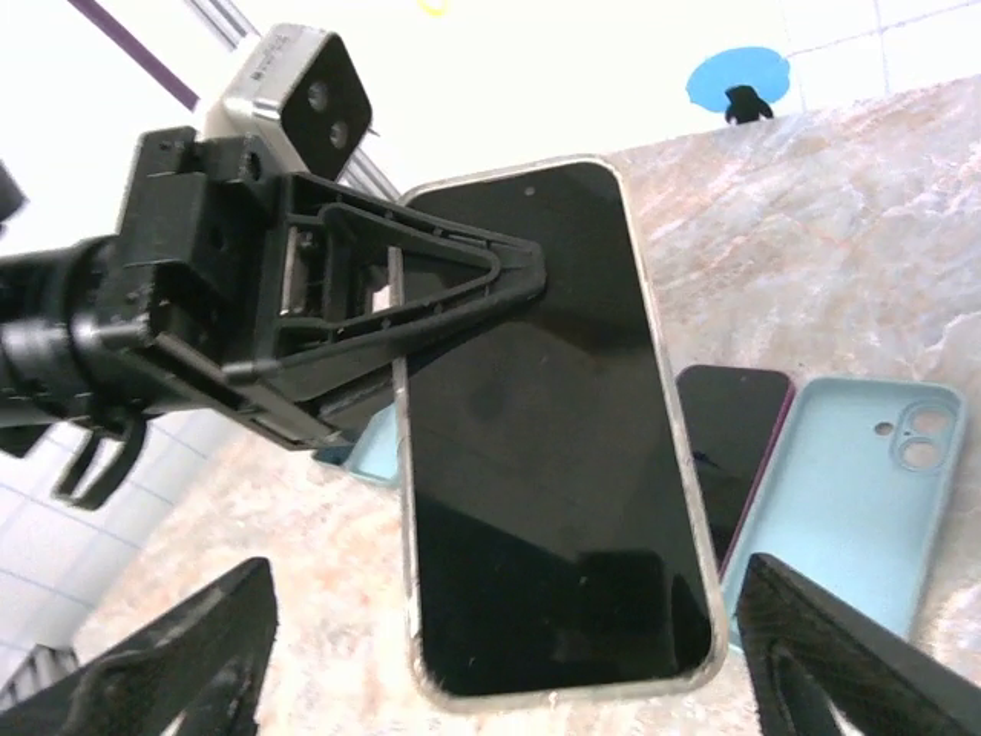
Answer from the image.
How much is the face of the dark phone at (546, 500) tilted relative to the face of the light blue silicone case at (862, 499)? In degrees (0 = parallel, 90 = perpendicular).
36 degrees.

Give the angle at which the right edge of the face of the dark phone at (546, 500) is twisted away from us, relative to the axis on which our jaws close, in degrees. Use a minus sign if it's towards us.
-6

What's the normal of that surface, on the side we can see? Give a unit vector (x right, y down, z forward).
(-0.14, -0.34, -0.93)

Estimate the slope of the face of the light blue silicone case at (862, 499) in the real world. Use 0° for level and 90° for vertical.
0 degrees.

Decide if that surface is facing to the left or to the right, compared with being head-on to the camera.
Left.

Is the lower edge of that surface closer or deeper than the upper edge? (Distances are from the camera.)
Closer.

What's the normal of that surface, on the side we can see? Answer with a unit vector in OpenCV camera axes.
(-0.57, -0.59, -0.57)

